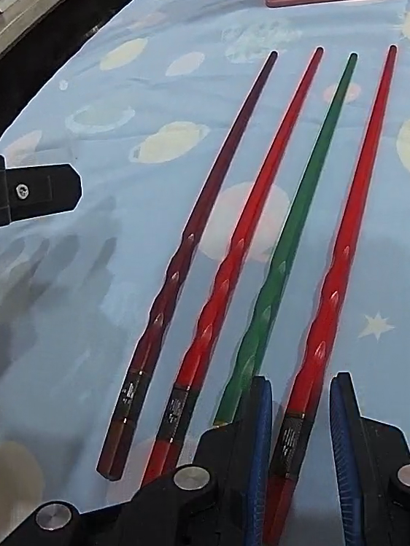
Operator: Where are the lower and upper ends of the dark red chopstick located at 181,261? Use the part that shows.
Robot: 106,478 and 275,51
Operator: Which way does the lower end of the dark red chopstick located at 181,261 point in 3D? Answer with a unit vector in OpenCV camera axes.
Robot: x=-0.31, y=0.84, z=-0.44
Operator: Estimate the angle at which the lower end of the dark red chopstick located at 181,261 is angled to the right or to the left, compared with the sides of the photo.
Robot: 22° to the left.
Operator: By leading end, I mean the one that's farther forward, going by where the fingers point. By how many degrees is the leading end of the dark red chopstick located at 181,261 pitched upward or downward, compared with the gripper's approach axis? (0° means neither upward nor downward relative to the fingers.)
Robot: 46° upward.
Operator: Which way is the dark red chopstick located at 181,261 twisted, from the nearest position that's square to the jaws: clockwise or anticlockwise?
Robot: Clockwise.
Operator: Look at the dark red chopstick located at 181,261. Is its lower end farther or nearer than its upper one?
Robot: Nearer.
